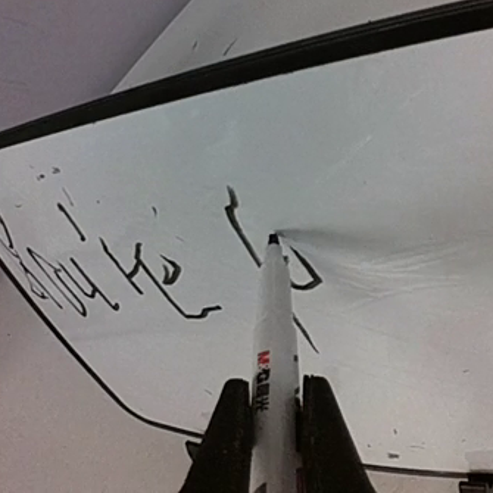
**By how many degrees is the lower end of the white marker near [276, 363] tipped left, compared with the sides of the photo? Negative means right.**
-1

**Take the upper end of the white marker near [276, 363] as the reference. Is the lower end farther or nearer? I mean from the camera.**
nearer

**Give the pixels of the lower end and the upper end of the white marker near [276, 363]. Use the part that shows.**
[278, 492] and [273, 234]

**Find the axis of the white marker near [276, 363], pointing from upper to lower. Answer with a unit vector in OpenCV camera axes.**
[-0.04, 0.52, -0.86]

